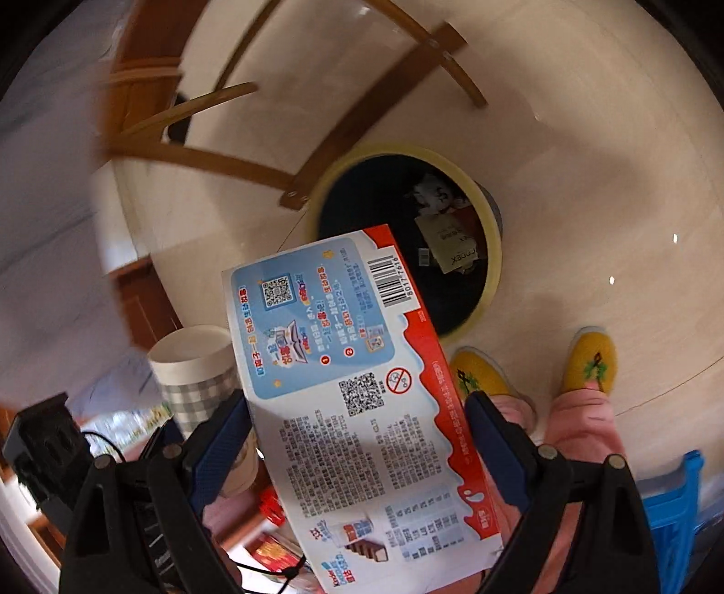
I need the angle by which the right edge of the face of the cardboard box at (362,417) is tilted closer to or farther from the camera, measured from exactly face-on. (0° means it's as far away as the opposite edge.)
2 degrees farther.
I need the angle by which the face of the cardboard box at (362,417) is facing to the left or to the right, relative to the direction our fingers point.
1 degree right.
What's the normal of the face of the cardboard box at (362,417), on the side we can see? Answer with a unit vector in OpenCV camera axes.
(0.03, -0.38, -0.92)
